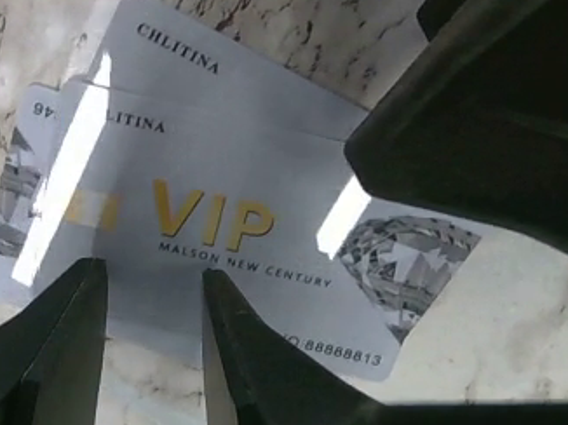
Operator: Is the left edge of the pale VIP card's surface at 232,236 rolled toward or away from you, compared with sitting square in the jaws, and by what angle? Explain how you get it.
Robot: Normal (right, down, forward): x=0.05, y=0.39, z=-0.92
Line between the fingertips: x=0.99, y=-0.01, z=0.15
Result: 5° away
